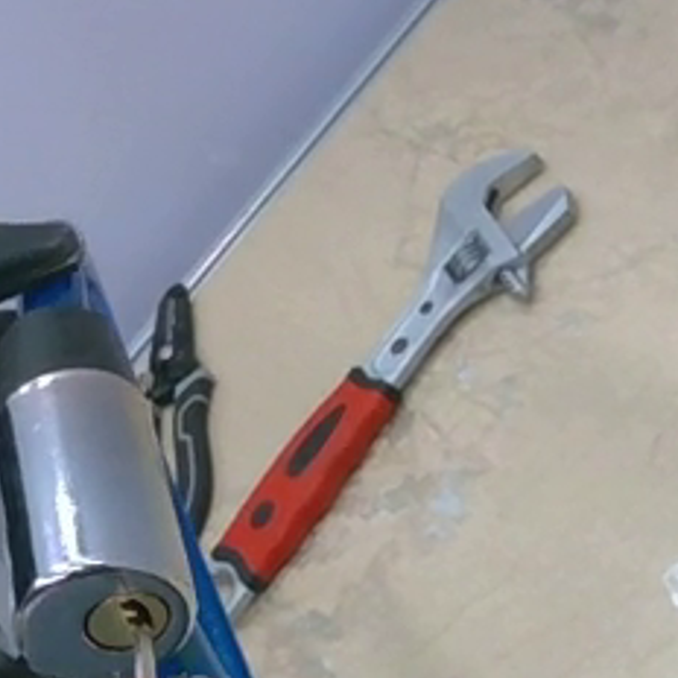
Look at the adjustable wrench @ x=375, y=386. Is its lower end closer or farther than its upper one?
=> closer
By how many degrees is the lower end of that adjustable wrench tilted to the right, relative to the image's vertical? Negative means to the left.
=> -36
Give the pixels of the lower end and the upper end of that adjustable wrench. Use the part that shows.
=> x=217, y=600 and x=542, y=159
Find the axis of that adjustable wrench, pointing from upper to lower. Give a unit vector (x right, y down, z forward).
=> x=-0.58, y=0.79, z=-0.18
